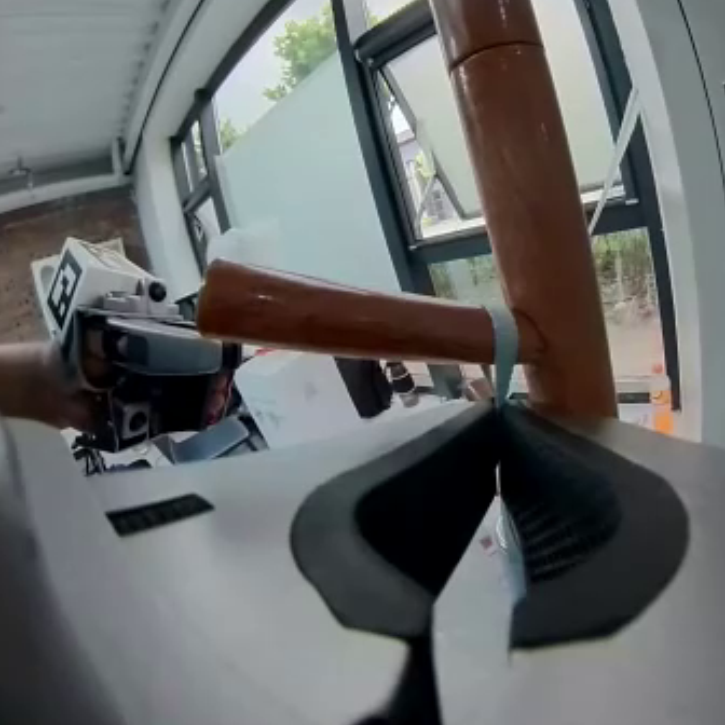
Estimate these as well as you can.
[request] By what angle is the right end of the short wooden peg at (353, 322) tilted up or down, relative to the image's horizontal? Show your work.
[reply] Ends: right (495, 334); left (199, 299)
Result: Down by 7 deg.
